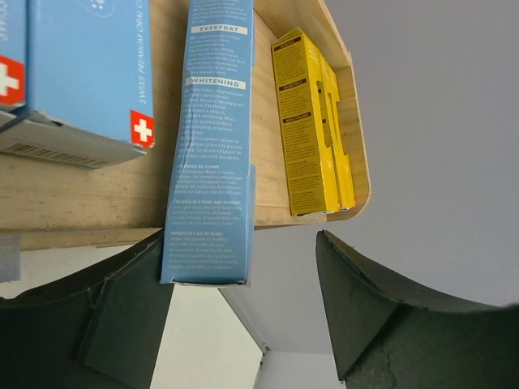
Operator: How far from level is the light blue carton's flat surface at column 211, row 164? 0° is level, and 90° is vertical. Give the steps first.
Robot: Normal (right, down, forward): [0.23, -0.27, -0.93]
Up: [0.88, -0.13, -0.46]
Result: 48 degrees.
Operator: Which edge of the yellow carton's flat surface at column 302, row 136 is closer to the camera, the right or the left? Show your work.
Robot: Normal (right, down, forward): [-0.50, -0.03, -0.87]
Result: The right edge.
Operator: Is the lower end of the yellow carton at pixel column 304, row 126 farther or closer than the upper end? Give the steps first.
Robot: Ends: lower column 316, row 214; upper column 291, row 29
Axis, upper to lower (right, down, forward): [0.12, 0.99, -0.08]
Result: Closer.
